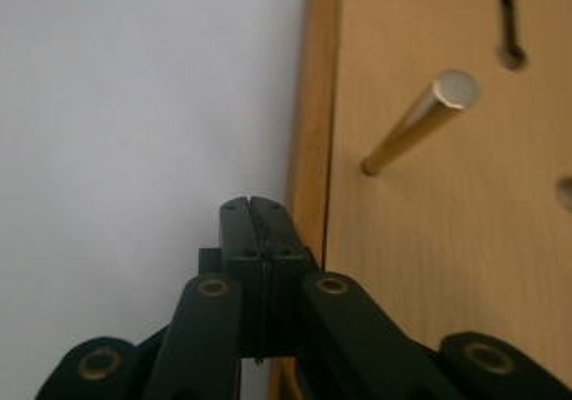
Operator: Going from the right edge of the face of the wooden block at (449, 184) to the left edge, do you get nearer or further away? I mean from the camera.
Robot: Nearer
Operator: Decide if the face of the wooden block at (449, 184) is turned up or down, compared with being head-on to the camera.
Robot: Up
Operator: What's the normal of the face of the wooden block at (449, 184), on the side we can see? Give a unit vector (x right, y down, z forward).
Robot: (0.21, -0.23, -0.95)
